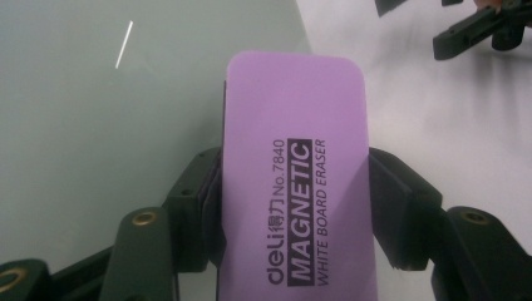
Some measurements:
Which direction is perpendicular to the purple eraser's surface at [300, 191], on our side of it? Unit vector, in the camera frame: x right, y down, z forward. (0.09, -0.20, -0.98)
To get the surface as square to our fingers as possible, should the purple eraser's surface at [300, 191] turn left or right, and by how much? turn it 6° left
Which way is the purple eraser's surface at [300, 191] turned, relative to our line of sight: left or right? right
